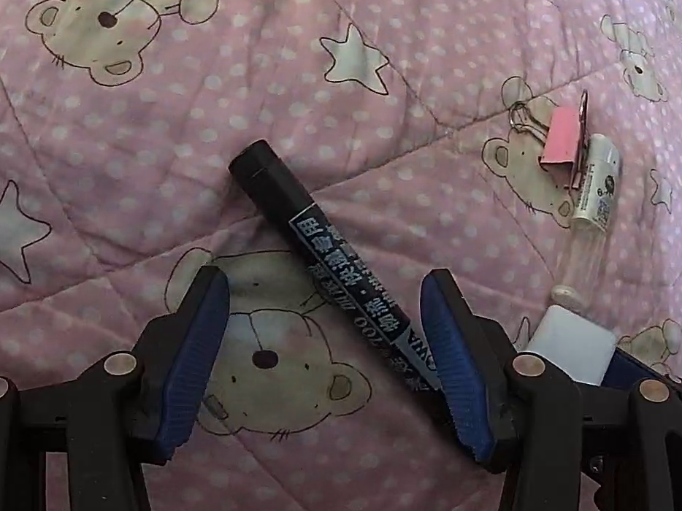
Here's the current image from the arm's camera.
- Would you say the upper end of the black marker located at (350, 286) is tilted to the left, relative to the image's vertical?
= Yes.
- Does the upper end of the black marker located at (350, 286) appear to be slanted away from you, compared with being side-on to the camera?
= No.
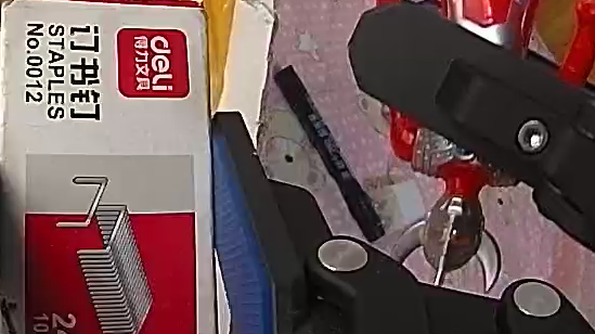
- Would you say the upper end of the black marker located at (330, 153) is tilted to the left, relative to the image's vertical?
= Yes.
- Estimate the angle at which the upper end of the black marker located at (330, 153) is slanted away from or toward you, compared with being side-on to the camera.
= 6° toward me.
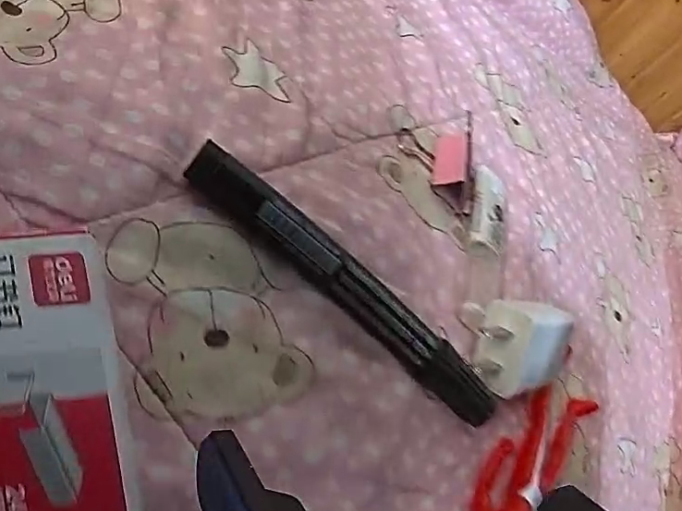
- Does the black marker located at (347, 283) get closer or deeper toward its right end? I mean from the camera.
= Deeper.
